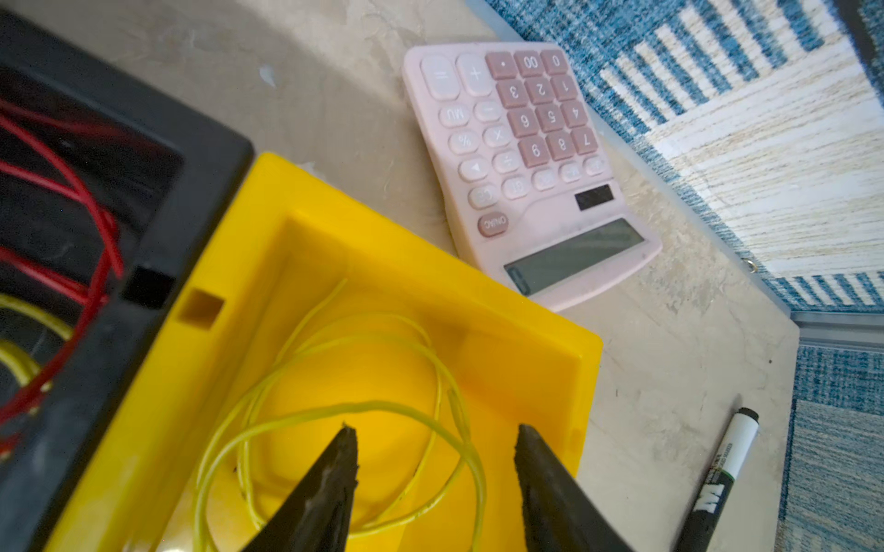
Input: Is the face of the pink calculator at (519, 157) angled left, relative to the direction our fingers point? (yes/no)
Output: No
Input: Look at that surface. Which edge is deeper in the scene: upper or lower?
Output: Upper
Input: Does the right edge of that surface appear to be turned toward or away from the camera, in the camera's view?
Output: Away
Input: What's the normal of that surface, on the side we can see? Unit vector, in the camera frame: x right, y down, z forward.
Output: x=0.38, y=-0.17, z=-0.91
